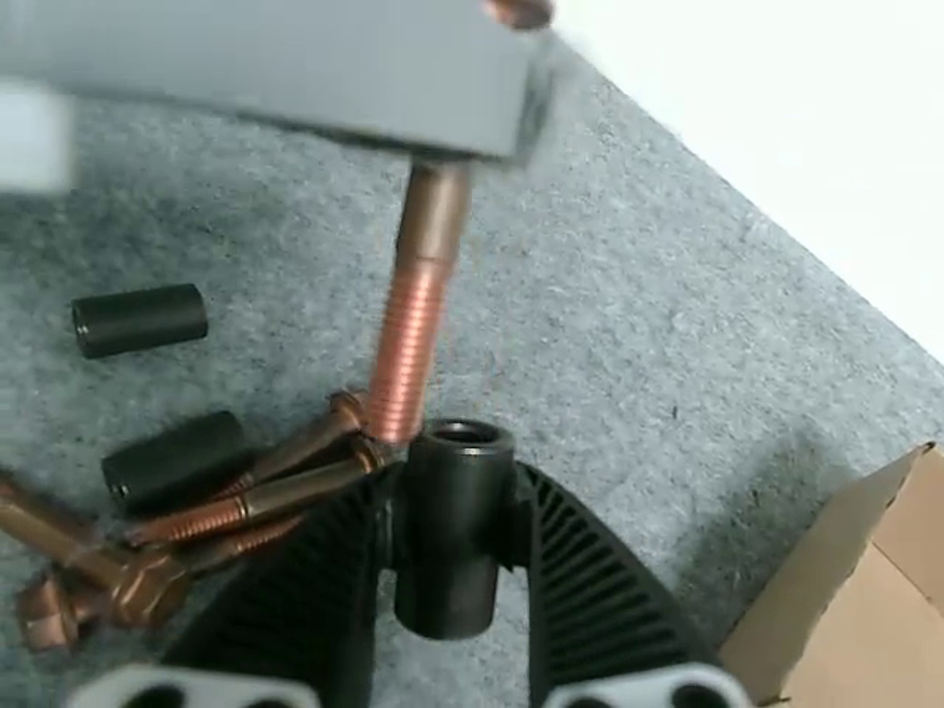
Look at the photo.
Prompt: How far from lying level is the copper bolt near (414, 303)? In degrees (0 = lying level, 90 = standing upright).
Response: 51°

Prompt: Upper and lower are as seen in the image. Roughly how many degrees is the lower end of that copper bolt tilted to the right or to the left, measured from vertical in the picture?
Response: Left by 12°

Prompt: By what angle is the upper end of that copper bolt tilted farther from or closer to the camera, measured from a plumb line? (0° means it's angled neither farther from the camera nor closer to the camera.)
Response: Farther by 37°

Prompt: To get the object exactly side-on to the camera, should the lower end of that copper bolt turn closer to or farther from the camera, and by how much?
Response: Turn it closer to the camera by 8°

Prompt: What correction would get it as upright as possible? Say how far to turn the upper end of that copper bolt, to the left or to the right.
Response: Turn it right by 17°

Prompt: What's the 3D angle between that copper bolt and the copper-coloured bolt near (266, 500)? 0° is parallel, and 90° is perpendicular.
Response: 76°

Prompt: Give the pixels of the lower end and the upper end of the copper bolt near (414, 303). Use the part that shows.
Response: (385, 443) and (443, 159)

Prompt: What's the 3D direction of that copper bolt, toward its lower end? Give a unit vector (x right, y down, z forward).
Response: [-0.21, 0.96, 0.19]

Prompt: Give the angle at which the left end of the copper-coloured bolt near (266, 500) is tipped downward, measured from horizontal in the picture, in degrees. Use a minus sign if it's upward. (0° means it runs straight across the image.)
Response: 19

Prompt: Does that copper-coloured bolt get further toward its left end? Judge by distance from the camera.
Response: No

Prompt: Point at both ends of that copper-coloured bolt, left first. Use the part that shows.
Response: (128, 546) and (387, 459)

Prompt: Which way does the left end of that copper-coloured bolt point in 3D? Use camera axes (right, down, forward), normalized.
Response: [-0.78, 0.19, -0.60]

